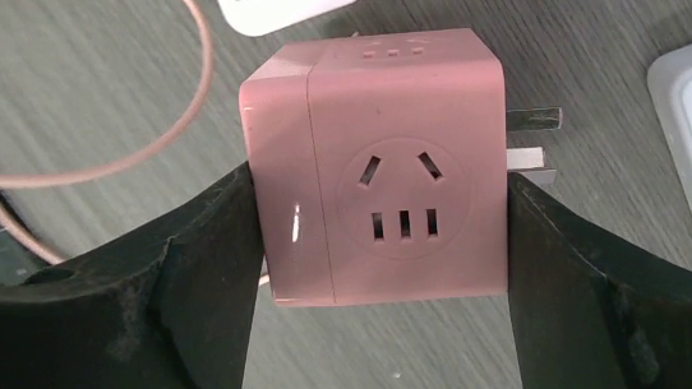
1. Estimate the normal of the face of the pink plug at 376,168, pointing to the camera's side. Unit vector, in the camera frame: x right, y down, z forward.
[-0.10, 0.37, -0.92]
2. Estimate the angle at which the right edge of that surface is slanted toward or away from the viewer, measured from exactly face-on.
3 degrees toward.
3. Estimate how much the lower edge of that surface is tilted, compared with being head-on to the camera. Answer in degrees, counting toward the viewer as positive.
-19
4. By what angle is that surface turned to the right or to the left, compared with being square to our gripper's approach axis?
1 degree left.
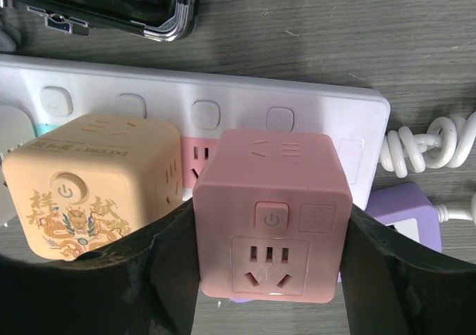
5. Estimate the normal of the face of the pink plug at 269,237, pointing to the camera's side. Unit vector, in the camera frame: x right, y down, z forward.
[-0.14, 0.39, -0.91]
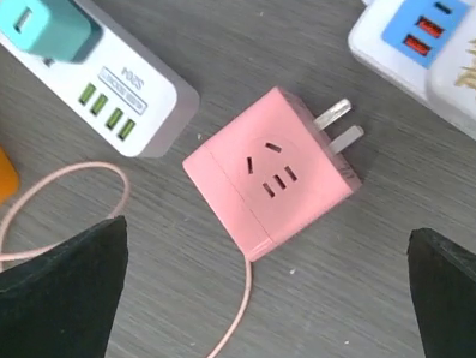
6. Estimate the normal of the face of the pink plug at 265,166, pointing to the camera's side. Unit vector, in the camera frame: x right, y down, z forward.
[-0.32, 0.05, -0.95]
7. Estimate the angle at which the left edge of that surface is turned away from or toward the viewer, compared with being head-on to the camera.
16 degrees away.
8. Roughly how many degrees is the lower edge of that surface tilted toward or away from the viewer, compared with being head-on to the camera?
2 degrees away.
